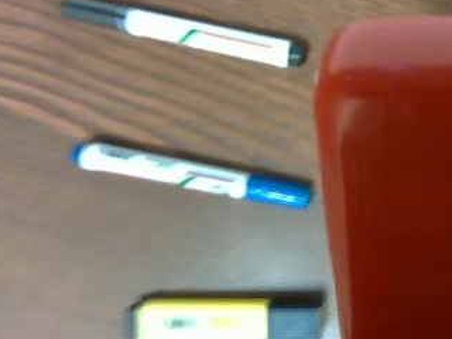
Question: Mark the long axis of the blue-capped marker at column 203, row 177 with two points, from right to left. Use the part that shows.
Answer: column 311, row 198 and column 73, row 151

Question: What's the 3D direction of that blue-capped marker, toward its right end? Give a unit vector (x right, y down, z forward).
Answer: [0.93, 0.20, -0.30]

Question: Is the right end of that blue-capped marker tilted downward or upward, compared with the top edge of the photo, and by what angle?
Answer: Downward by 11°

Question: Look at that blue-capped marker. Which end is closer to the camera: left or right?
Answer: The right end

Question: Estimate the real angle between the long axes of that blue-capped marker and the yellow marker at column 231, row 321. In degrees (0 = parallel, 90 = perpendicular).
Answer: 11°

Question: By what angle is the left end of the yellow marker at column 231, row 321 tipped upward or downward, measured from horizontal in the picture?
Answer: 0°

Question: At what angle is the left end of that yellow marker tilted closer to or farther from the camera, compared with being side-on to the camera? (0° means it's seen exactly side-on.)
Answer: Farther from the camera by 19°

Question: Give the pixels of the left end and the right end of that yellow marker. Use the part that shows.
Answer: column 130, row 322 and column 320, row 321

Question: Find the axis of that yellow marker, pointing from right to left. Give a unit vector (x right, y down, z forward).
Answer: [-0.94, -0.01, 0.34]

